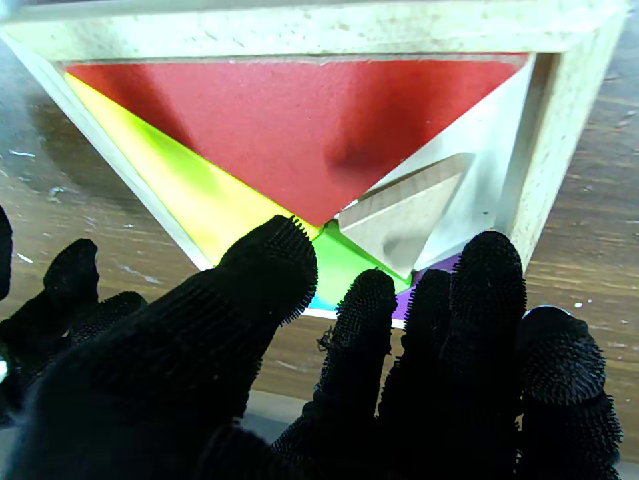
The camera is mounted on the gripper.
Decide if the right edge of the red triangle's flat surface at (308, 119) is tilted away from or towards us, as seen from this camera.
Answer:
Towards us.
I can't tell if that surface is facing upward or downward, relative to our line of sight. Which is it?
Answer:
Downward.
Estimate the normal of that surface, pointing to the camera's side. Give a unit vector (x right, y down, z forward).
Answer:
[-0.26, 0.77, -0.58]
